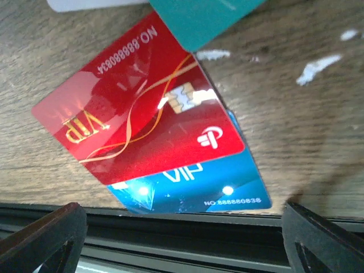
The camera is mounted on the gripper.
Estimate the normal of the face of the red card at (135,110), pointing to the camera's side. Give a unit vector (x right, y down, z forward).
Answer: (-0.29, 0.61, -0.73)
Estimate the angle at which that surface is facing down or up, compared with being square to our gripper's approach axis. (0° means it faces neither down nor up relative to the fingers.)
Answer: Down by 15°
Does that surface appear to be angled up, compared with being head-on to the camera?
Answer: Nope
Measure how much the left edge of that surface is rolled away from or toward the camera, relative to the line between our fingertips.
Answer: Away by 17°
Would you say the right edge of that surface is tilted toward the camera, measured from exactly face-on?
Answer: Yep
